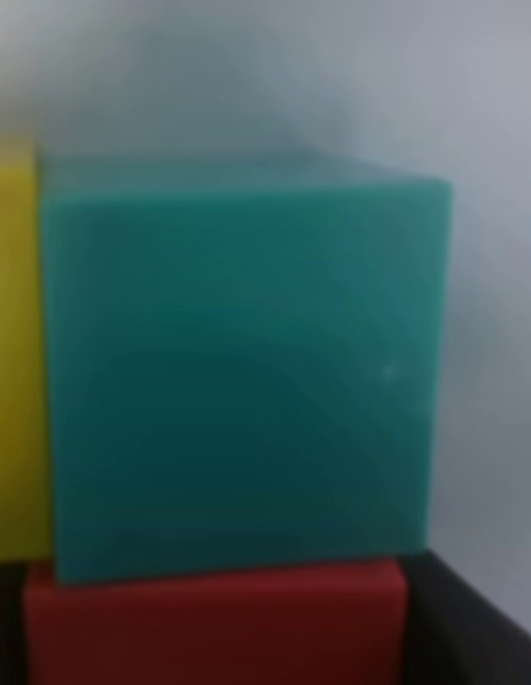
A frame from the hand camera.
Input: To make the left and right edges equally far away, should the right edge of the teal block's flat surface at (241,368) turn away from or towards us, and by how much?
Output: Turn it towards us by 14°.
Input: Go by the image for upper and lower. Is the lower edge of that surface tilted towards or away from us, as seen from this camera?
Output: Away.
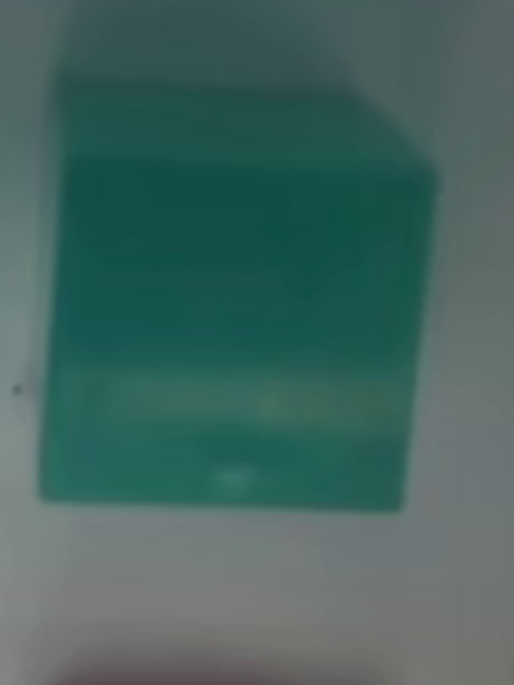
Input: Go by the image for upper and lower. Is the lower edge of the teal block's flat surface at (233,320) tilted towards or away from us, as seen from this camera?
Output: Away.
